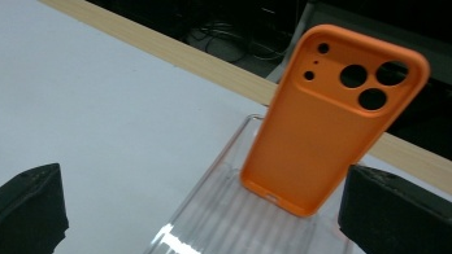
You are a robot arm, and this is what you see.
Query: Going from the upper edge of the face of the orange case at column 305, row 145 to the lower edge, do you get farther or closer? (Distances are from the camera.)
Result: Farther
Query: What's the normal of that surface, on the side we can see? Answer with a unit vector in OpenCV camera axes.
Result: (-0.38, 0.47, -0.80)
